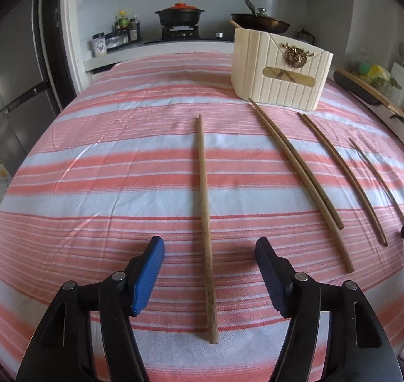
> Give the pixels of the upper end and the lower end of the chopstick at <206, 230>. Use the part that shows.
<199, 115> and <214, 343>
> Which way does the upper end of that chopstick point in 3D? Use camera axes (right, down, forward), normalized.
(-0.04, -0.80, 0.61)
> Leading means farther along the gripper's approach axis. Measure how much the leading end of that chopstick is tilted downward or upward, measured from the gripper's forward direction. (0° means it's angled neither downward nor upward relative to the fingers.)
39 deg upward
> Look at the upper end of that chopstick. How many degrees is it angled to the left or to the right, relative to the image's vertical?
4 deg to the left
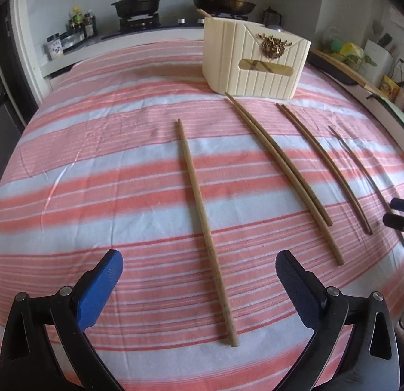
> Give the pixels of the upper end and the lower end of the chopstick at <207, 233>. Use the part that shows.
<178, 118> and <235, 347>
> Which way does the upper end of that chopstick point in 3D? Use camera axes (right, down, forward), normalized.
(-0.22, -0.84, 0.50)
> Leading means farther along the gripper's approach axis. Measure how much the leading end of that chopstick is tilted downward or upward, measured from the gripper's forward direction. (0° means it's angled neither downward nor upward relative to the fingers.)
45 deg upward
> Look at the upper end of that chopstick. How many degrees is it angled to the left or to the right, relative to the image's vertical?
14 deg to the left
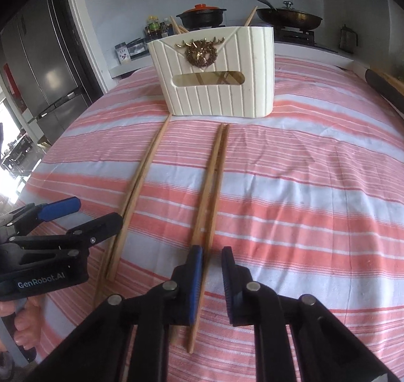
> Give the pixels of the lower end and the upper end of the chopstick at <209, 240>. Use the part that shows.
<191, 353> and <227, 124>
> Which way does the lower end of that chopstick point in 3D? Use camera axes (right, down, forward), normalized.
(-0.17, 0.81, -0.57)
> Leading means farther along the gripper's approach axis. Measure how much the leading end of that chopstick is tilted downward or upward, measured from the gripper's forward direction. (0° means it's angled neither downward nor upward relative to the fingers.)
43 deg upward
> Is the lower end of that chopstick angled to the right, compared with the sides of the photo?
no
